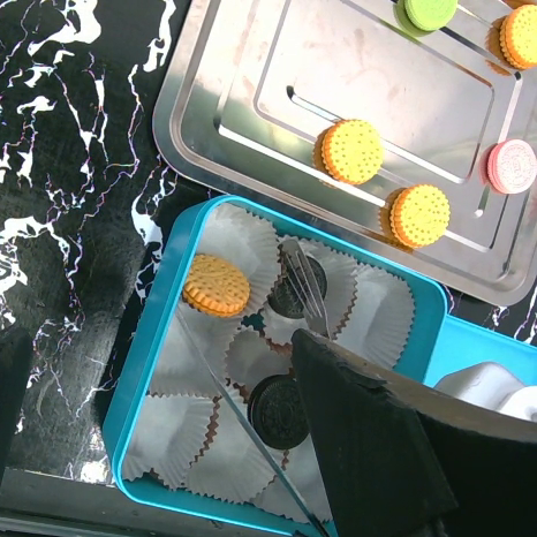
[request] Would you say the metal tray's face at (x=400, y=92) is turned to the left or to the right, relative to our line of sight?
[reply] right
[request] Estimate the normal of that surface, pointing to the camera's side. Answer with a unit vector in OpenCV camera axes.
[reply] (0.45, 0.02, -0.89)
